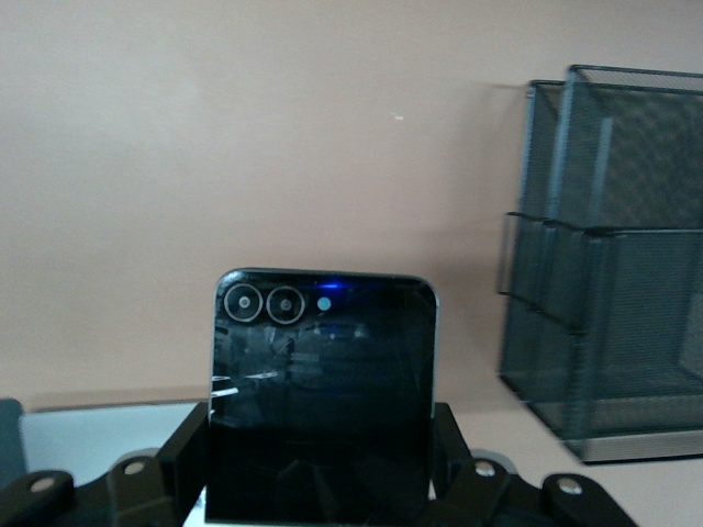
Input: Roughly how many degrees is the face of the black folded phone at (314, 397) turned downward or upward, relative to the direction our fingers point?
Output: up by 7 degrees
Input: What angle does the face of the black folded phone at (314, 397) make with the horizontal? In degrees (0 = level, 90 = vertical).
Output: 14 degrees
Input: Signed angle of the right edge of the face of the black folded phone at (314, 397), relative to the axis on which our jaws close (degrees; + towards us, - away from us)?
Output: 0
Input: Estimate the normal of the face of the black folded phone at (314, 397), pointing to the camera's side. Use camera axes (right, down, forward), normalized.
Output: [0.00, -0.01, -1.00]
